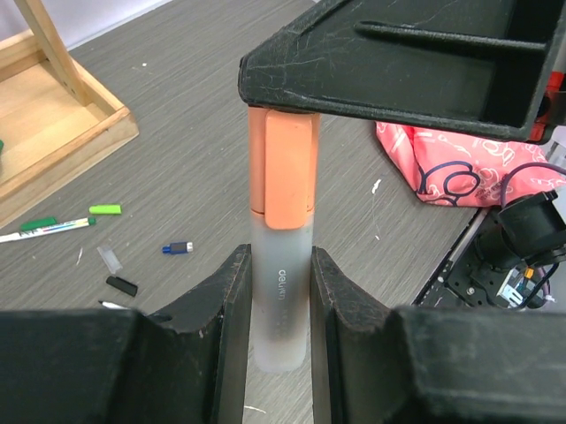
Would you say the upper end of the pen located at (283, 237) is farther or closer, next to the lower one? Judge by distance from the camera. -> Closer.
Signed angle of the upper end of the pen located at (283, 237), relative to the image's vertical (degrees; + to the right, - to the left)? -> 3
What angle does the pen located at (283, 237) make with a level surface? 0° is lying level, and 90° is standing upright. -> 50 degrees.
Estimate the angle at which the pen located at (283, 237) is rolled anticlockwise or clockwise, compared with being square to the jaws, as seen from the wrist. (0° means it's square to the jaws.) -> 2 degrees clockwise.
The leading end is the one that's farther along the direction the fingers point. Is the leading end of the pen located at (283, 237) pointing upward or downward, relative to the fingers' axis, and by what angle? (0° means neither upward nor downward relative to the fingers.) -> 64 degrees upward.
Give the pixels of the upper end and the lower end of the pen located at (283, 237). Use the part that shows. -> (289, 108) and (276, 371)
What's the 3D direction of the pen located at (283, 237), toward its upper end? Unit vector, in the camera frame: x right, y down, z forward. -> (0.04, -0.91, -0.42)
